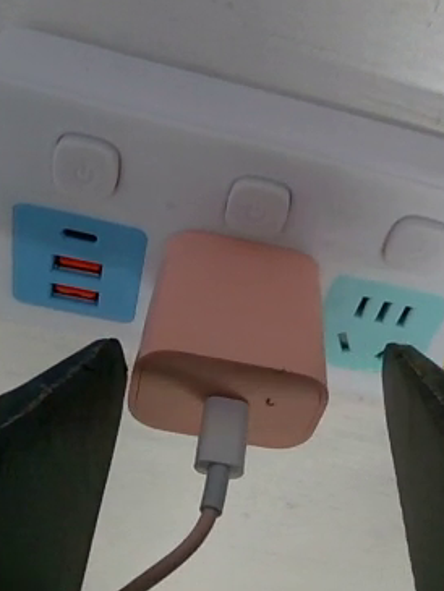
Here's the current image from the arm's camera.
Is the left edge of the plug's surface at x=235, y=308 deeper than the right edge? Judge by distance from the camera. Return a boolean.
False
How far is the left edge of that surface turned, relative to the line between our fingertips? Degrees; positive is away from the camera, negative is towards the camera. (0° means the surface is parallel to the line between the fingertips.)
-13
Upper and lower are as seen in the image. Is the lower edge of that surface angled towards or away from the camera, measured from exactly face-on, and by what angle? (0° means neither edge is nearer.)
Towards by 45 degrees
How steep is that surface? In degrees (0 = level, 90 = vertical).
87 degrees
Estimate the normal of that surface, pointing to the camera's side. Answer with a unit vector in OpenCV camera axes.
[0.16, -0.71, -0.69]
